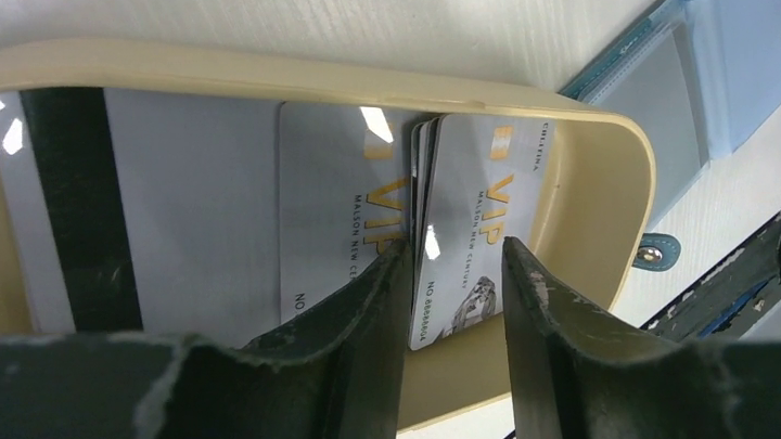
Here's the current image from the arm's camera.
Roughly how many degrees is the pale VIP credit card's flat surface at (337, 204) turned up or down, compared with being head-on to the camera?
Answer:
26° down
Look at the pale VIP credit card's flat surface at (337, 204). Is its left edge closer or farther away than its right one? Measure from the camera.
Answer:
Closer
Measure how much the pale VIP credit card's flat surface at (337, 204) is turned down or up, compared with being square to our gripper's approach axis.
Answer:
23° up
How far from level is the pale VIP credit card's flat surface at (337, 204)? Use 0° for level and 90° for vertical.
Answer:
1°
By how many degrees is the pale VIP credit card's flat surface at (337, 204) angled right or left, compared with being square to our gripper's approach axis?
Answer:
35° right
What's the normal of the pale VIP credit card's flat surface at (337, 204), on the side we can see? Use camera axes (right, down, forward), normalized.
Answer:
[0.44, 0.43, -0.79]
